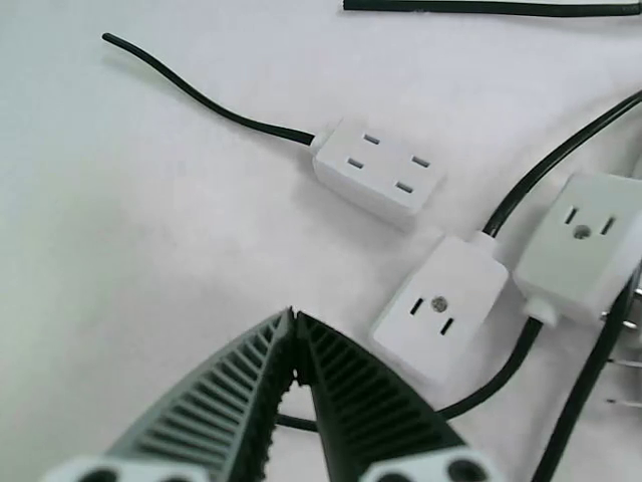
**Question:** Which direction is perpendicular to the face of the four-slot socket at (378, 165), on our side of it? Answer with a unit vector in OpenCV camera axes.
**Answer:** (-0.12, -0.36, -0.93)

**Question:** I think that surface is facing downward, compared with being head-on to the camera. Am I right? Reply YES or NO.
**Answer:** NO

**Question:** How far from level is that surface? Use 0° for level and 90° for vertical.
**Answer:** 7°

